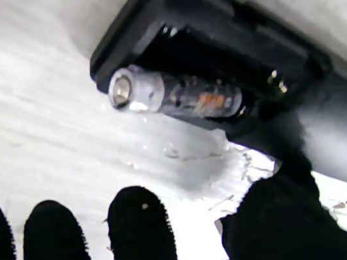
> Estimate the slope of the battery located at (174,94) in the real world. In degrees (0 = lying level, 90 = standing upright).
6°.
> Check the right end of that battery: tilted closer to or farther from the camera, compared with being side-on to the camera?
Farther.
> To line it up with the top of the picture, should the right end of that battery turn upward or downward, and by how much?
Turn it 8° up.
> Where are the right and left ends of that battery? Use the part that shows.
(242,104) and (109,85)
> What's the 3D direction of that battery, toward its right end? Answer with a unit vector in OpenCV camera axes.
(0.80, 0.10, 0.59)
